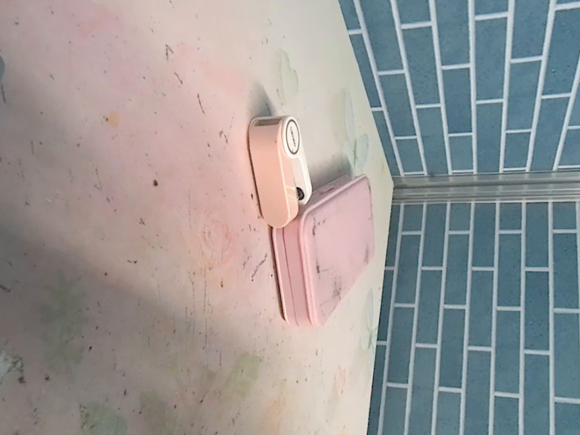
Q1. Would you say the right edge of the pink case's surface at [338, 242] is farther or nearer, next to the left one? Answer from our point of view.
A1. farther

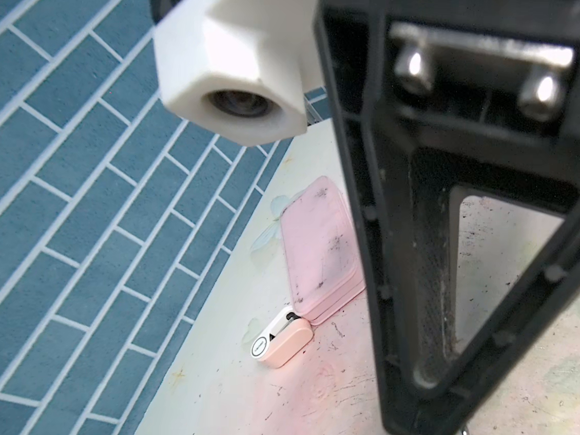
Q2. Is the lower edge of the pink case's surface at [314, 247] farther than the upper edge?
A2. no

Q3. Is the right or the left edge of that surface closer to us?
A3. right

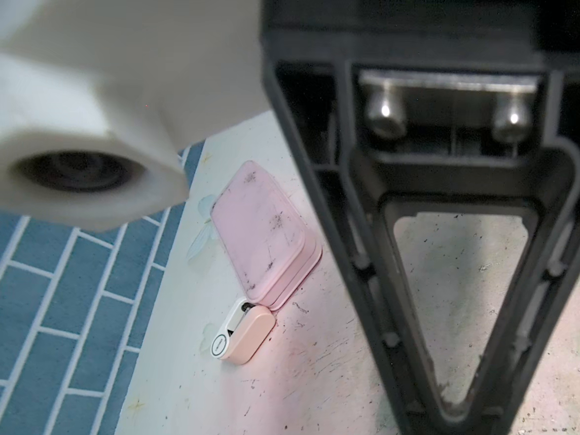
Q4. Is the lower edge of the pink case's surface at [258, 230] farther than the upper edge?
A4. no

